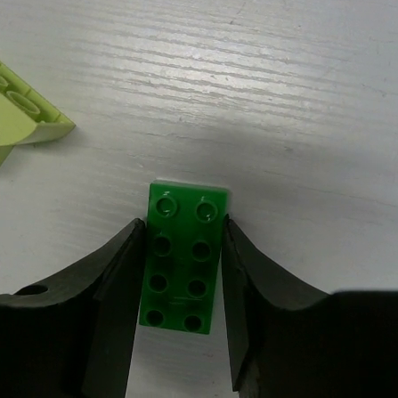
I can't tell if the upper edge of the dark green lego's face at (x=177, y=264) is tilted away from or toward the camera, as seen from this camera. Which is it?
toward the camera

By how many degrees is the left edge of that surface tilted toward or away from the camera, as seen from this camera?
6 degrees away from the camera

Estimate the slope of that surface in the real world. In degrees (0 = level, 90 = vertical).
2 degrees

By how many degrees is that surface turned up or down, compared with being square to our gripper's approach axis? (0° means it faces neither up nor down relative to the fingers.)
40 degrees up

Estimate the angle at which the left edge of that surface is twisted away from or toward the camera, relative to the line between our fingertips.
2 degrees away from the camera

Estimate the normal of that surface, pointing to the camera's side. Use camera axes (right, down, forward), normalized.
x=-0.04, y=0.22, z=-0.98

